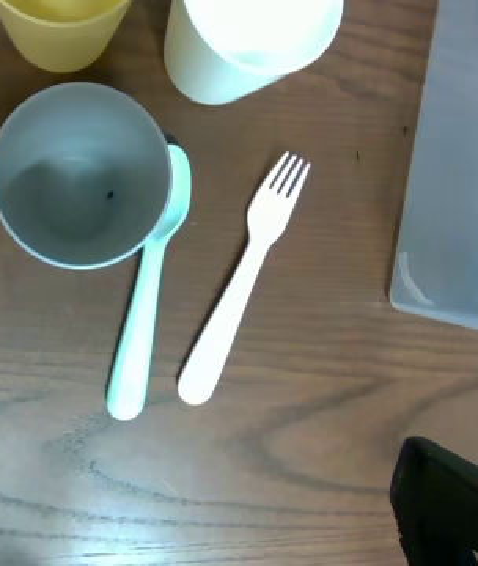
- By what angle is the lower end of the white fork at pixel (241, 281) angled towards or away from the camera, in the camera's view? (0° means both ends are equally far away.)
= towards by 7°
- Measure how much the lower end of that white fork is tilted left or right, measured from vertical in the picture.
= left by 24°
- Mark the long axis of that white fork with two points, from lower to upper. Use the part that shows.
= (187, 402) and (296, 155)
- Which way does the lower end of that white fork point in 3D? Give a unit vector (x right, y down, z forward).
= x=-0.40, y=0.91, z=-0.12
